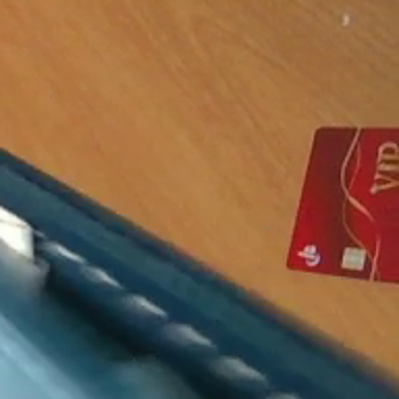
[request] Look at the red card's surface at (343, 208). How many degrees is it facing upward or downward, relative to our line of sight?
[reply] Upward by 29 deg.
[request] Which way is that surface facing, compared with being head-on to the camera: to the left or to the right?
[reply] To the left.
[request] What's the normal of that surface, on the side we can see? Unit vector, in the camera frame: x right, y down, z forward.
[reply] x=-0.26, y=-0.49, z=-0.83
